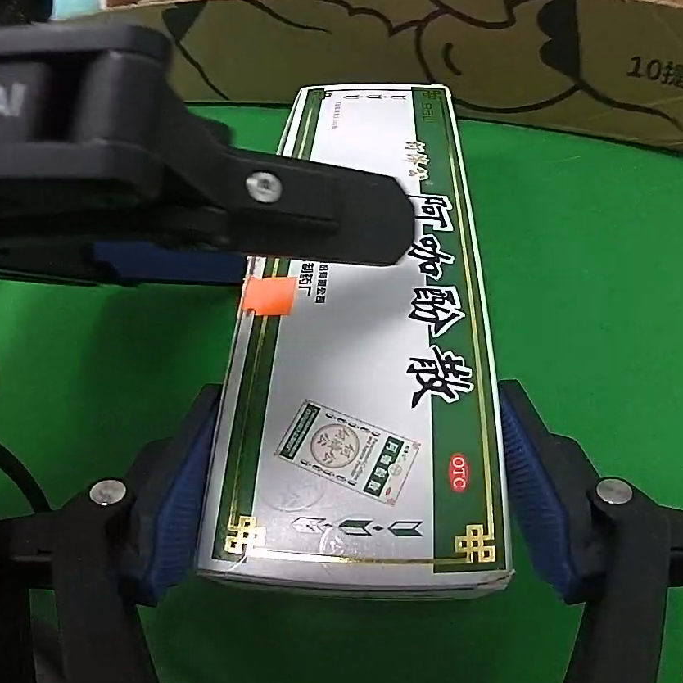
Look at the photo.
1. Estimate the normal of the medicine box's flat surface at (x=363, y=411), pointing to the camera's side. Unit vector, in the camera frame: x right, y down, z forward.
(-0.05, -0.54, -0.84)
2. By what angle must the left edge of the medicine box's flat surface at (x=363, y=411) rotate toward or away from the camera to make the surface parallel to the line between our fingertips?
turn it 2 degrees toward the camera
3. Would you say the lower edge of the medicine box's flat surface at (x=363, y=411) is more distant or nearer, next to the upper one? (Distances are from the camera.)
nearer
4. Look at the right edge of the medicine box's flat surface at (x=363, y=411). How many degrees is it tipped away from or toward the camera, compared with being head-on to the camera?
1 degree toward
